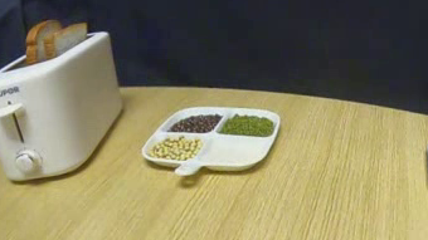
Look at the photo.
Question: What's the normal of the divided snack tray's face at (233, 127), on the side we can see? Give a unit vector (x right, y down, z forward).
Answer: [-0.06, -0.89, -0.46]

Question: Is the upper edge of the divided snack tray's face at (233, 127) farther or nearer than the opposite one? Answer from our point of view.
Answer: farther

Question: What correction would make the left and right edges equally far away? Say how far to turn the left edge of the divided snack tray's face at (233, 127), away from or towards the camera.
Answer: turn it 4° towards the camera

